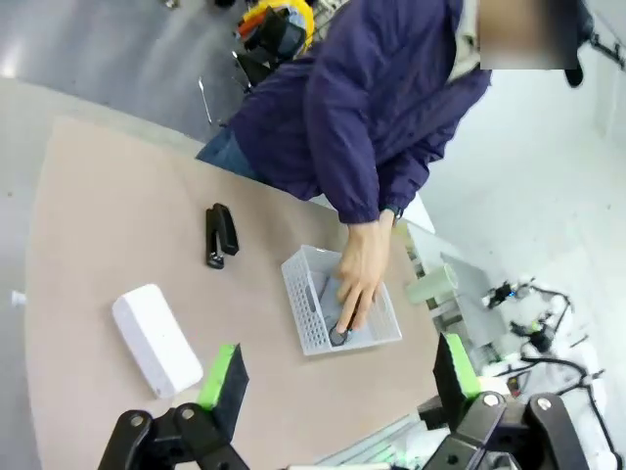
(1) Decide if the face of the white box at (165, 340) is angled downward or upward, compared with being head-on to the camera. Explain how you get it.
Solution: Normal (right, down, forward): x=0.72, y=-0.47, z=-0.51
Result: upward
